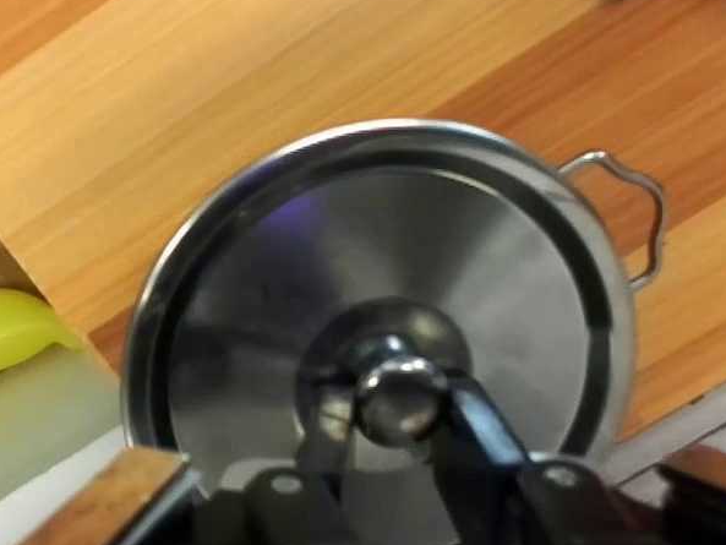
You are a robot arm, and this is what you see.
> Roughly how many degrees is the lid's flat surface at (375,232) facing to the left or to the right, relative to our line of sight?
13 degrees right
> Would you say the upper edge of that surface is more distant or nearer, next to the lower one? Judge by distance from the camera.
Nearer
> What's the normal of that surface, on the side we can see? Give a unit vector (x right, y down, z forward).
[0.21, 0.27, -0.94]
